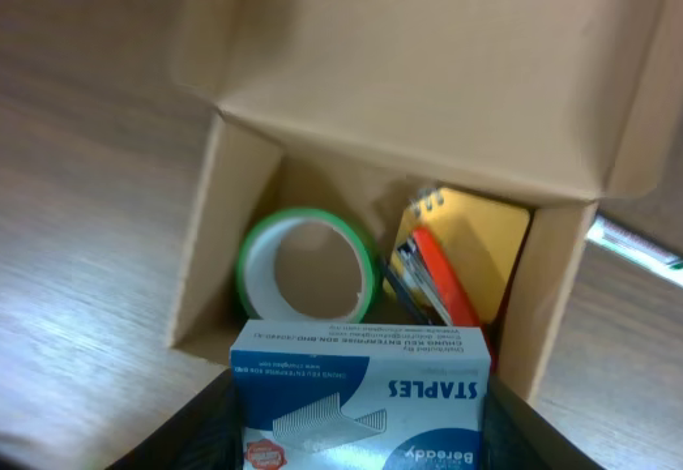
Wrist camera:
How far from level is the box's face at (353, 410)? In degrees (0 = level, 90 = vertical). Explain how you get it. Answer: Normal (right, down, forward): (-0.10, 0.22, -0.97)
Up: (-0.21, 0.06, -0.98)
Result: 11°.
